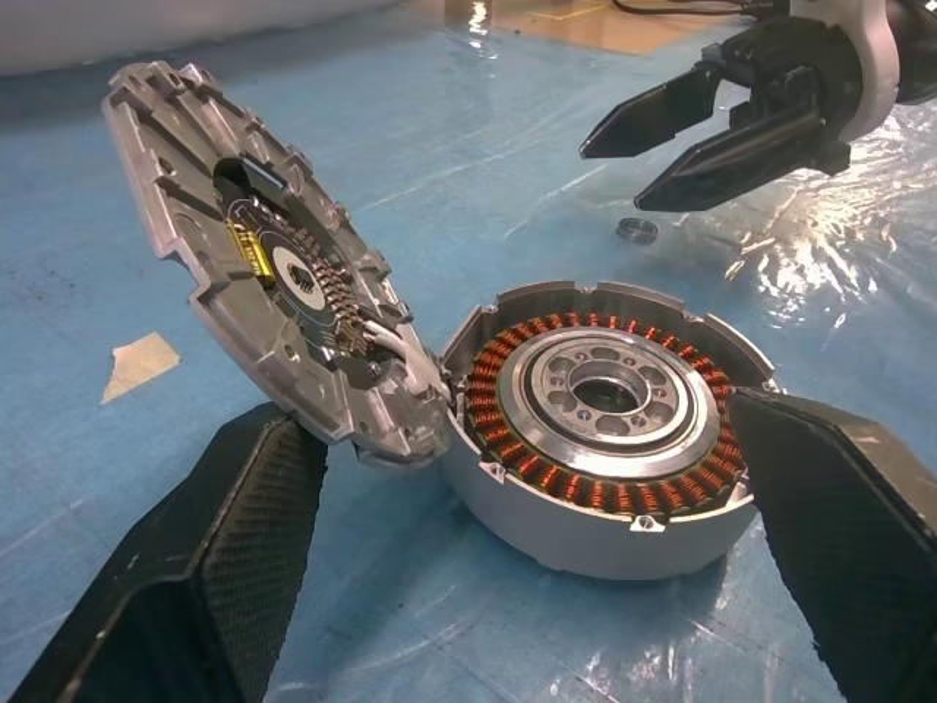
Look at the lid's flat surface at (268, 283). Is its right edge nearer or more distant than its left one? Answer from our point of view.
More distant

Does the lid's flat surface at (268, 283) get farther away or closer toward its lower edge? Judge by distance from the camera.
Closer

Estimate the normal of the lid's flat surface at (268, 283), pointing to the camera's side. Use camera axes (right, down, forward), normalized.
x=0.82, y=-0.56, z=-0.13

